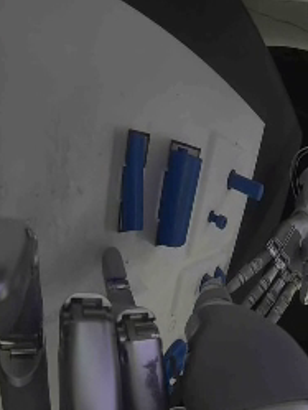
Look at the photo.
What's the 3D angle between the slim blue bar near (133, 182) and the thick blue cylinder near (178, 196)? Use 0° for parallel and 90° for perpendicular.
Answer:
4°
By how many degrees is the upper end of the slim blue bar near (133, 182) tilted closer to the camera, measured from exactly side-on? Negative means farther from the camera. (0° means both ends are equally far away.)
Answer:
6
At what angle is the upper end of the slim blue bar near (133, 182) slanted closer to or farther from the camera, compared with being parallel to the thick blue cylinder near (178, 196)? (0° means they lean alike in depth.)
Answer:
2° farther
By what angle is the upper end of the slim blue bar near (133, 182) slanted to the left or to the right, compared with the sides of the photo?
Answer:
5° right
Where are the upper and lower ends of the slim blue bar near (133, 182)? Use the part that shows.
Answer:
(138, 130) and (130, 232)
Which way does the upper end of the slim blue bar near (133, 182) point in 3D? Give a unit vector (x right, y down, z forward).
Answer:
(0.12, -0.98, -0.18)
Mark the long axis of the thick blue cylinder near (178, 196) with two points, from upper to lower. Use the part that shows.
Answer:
(187, 145) and (169, 246)
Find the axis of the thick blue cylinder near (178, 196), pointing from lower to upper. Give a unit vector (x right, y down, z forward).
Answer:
(0.18, -0.96, -0.20)
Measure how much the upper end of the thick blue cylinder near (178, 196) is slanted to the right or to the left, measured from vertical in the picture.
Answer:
10° right
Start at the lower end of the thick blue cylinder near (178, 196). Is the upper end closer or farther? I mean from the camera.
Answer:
Closer
